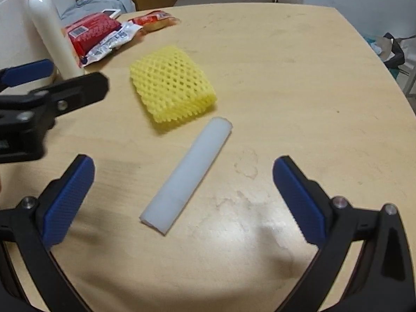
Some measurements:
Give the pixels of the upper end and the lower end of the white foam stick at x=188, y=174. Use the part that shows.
x=225, y=119 and x=149, y=227
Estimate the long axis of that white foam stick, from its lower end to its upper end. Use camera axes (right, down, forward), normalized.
(0.49, -0.78, 0.39)
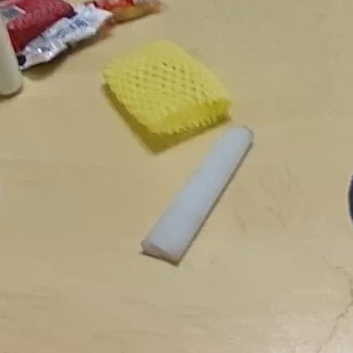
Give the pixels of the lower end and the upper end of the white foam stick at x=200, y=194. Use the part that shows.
x=154, y=260 and x=243, y=125
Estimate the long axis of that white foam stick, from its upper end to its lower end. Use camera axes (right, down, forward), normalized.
(-0.49, 0.68, -0.55)
